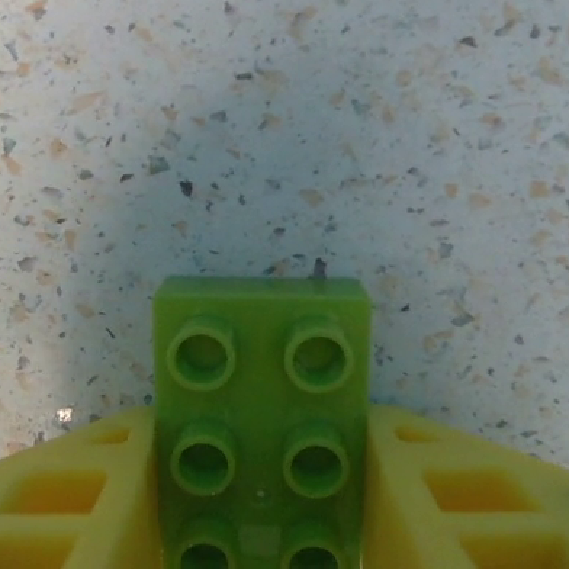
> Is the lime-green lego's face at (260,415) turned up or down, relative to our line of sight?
down
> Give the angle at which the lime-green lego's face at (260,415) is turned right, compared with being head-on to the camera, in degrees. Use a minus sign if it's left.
0
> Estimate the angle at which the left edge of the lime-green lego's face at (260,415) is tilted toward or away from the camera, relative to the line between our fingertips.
0 degrees
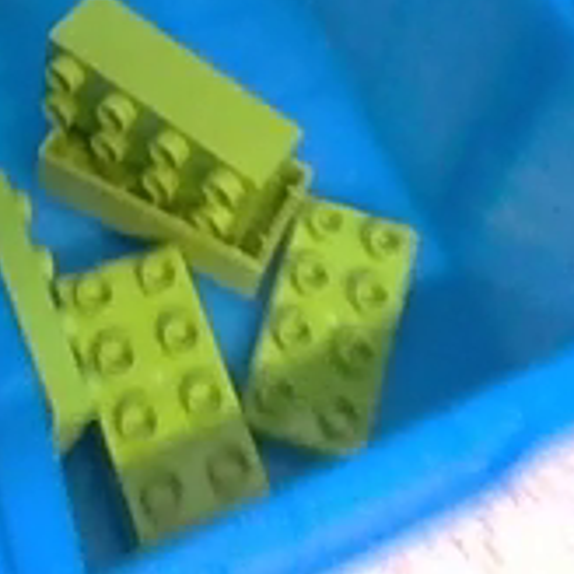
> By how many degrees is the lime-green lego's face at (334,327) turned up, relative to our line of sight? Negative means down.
19
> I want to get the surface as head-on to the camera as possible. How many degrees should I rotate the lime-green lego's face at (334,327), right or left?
turn it left by 11 degrees
